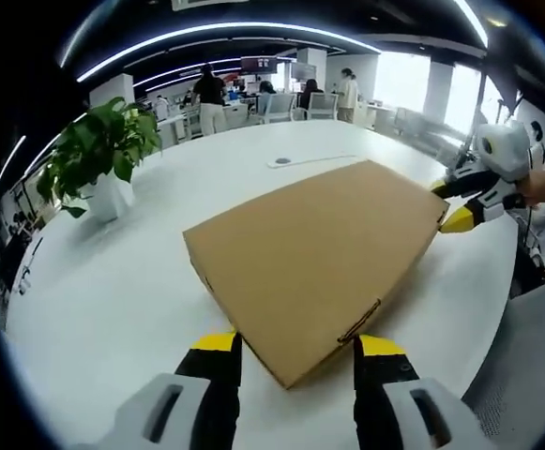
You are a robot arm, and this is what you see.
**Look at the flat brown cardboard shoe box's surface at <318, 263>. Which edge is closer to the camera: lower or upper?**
The lower edge.

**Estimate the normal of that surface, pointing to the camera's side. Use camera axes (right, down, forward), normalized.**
x=-0.06, y=-0.76, z=-0.64

